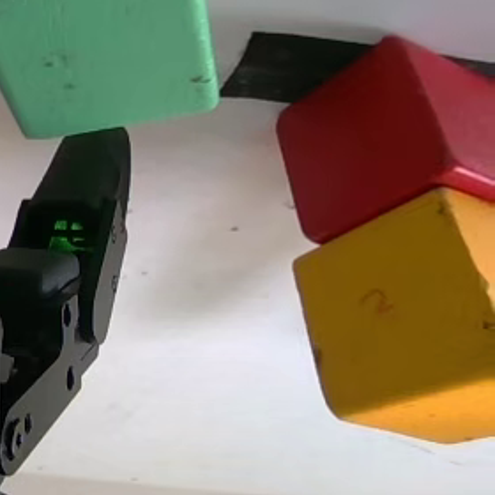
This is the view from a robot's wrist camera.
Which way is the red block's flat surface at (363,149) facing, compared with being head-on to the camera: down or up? Up
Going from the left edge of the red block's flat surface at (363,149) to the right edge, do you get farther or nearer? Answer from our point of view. Nearer
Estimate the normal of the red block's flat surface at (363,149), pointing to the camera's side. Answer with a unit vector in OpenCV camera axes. (-0.73, -0.22, -0.65)
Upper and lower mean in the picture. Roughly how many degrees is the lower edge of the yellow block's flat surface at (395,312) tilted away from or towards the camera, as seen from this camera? 9° towards the camera
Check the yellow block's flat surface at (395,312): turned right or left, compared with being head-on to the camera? Left
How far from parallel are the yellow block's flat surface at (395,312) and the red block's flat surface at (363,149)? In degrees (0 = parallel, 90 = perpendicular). 3°
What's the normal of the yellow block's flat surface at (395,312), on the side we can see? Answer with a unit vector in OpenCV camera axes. (-0.72, -0.17, -0.67)
